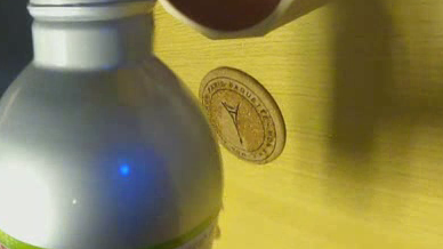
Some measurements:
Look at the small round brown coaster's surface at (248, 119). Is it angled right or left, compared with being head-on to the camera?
left
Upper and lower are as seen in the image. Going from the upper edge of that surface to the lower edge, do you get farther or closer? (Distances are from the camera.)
farther
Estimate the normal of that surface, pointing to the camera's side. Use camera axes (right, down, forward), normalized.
[-0.64, 0.47, -0.61]
